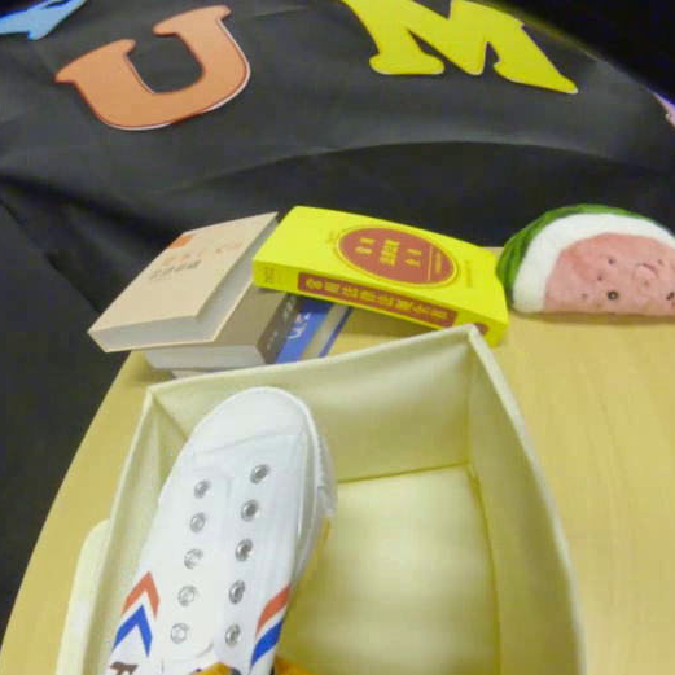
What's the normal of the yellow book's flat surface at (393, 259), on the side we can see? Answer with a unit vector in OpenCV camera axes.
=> x=0.12, y=-0.69, z=-0.72
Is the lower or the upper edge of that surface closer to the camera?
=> lower
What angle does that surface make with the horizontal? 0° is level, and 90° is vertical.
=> 22°
